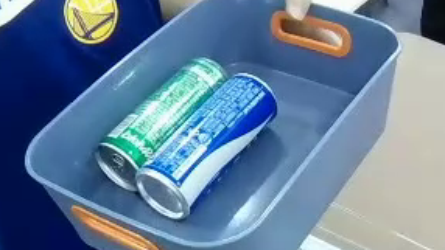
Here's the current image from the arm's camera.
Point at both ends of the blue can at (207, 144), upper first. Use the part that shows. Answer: (265, 84) and (151, 206)
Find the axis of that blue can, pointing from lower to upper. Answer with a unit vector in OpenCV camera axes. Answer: [0.57, -0.61, 0.55]
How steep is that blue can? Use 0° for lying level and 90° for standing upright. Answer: 1 degree
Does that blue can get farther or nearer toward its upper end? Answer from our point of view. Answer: Farther
